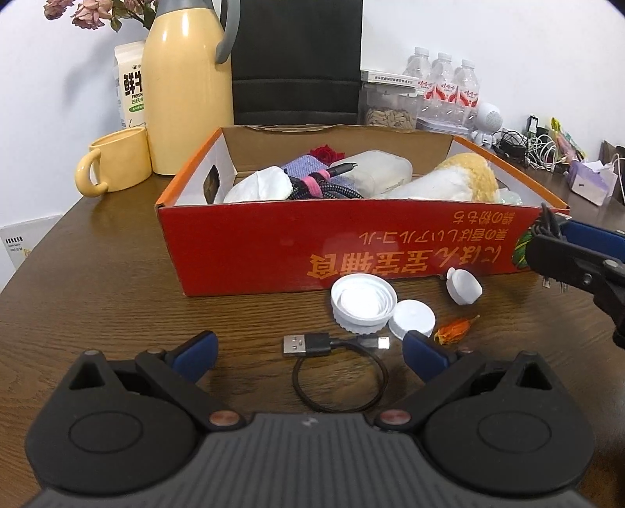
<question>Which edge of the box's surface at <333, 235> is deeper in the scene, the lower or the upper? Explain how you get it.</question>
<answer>Normal (right, down, forward): [0.12, 0.63, -0.76]
Result: the lower edge</answer>
